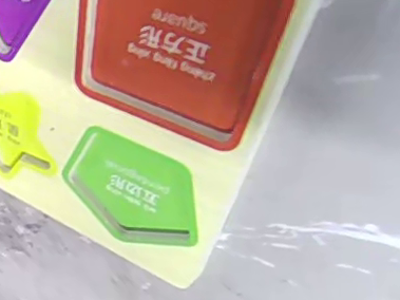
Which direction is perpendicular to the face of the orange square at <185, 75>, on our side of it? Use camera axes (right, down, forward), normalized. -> [-0.51, 0.58, -0.63]
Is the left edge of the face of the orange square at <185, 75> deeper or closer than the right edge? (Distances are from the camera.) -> deeper
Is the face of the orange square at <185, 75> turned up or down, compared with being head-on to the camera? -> down
